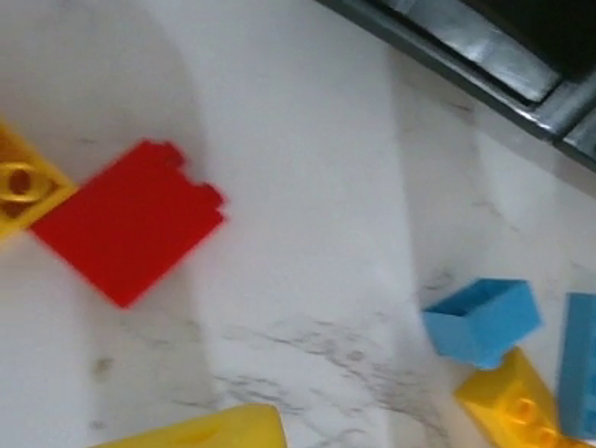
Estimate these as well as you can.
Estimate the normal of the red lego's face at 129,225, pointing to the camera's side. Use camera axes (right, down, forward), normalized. (0.30, -0.05, -0.95)
